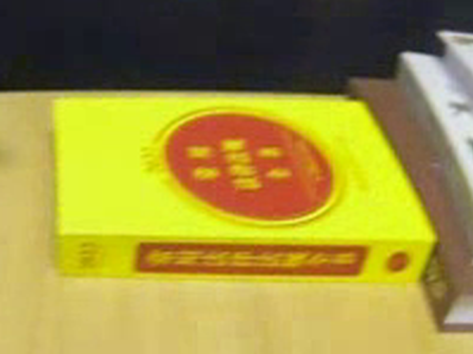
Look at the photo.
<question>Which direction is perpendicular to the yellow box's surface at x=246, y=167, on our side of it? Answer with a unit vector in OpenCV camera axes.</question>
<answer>x=0.13, y=-0.81, z=-0.58</answer>
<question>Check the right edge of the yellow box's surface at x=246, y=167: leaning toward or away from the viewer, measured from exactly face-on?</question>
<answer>away from the viewer</answer>
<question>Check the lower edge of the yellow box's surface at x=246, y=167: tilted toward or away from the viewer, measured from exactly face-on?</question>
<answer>toward the viewer</answer>
